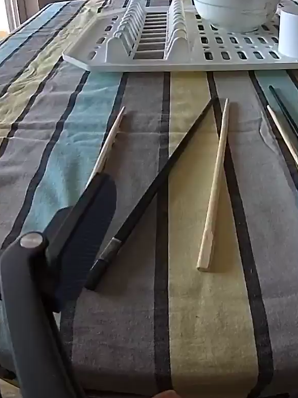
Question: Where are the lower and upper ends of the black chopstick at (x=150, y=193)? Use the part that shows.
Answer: (x=85, y=287) and (x=215, y=96)

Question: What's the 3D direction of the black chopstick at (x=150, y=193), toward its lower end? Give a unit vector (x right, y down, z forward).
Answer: [-0.46, 0.69, -0.56]

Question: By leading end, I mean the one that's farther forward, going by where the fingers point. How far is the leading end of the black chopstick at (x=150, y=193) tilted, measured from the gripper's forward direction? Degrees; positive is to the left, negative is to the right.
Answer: -21

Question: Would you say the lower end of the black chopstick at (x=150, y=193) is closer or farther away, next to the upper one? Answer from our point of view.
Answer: Closer.

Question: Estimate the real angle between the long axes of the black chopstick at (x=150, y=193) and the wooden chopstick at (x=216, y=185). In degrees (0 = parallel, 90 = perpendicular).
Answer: 12 degrees.

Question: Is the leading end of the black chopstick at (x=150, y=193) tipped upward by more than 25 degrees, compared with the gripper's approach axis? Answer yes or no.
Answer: No.

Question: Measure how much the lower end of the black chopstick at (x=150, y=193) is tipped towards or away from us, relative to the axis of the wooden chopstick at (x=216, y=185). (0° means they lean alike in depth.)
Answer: 4 degrees away.

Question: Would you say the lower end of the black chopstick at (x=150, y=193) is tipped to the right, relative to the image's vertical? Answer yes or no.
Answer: No.

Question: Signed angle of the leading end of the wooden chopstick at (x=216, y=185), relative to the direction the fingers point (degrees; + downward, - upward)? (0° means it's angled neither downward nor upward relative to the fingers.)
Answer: -14

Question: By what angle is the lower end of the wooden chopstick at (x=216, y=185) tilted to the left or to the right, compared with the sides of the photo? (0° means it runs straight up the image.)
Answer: 8 degrees left.

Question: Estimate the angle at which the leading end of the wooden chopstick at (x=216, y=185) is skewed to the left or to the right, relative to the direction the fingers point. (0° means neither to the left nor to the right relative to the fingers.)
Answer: 8 degrees right.

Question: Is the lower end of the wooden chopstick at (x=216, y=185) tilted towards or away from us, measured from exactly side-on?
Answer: Towards.

